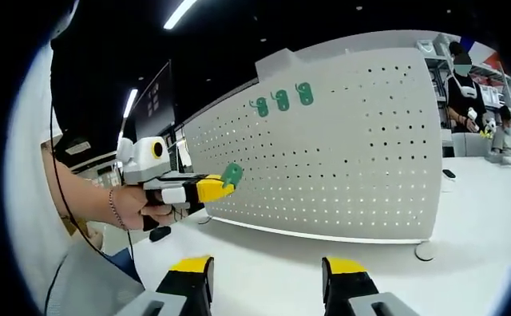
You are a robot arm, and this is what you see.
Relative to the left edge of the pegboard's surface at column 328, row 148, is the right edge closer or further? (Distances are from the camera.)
Closer.
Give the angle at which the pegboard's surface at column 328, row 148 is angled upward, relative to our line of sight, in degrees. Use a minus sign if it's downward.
-9
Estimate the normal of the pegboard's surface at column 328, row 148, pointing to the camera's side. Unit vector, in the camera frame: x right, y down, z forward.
[-0.62, 0.21, -0.76]
